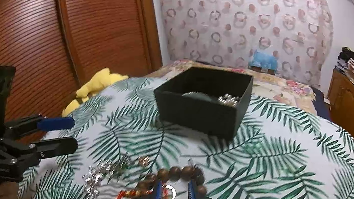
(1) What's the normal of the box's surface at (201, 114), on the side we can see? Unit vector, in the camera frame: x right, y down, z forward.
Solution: [-0.54, 0.48, -0.69]
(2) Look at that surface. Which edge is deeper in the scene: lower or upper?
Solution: the lower edge
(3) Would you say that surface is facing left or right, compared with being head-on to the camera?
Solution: left
